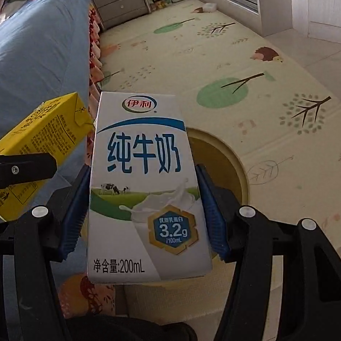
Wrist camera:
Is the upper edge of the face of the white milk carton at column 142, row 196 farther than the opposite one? yes
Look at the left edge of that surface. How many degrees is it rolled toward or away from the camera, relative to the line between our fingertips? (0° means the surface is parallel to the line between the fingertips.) toward the camera by 4 degrees
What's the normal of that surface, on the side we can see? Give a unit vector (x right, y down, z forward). (0.17, -0.50, -0.85)
